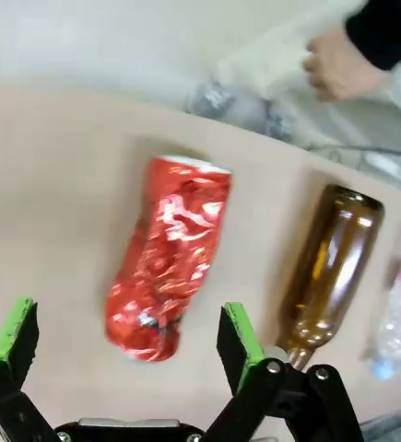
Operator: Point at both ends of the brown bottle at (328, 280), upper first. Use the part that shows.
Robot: (358, 191) and (288, 364)
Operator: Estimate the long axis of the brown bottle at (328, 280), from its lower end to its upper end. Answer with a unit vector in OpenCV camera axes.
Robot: (0.26, -0.94, -0.22)
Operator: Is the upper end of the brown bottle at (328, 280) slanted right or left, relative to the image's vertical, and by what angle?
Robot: 22 deg right
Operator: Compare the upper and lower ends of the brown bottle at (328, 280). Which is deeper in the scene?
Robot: lower
